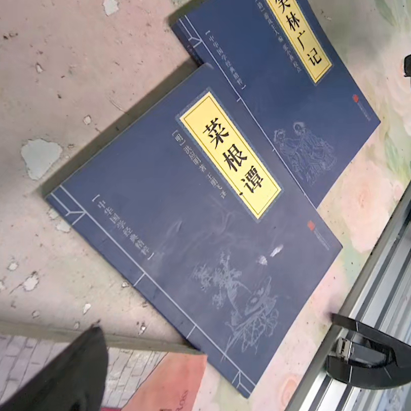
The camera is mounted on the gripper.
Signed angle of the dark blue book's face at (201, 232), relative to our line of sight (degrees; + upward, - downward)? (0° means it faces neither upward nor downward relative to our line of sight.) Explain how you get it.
Normal (right, down, forward): [0.45, 0.02, -0.90]
Result: -5
